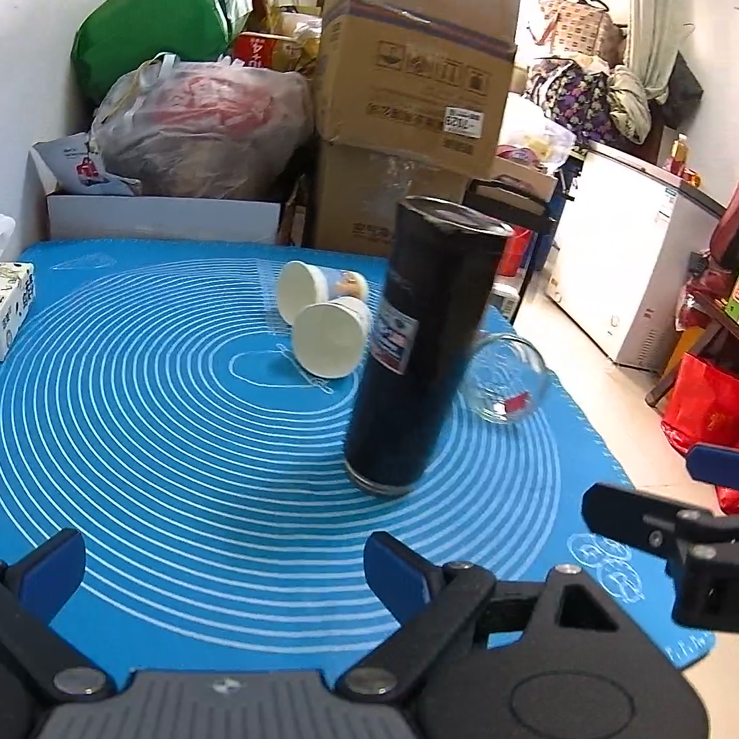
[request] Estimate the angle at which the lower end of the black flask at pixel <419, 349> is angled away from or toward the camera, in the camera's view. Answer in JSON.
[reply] {"direction": "away", "degrees": 28}
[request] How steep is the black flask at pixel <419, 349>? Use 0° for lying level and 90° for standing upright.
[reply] 88 degrees
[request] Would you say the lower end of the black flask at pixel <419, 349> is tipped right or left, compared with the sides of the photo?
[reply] left
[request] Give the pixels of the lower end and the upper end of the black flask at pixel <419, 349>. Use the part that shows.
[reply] <374, 494> and <453, 203>
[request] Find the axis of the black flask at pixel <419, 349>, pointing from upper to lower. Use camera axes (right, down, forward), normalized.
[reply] (-0.20, 0.85, 0.49)
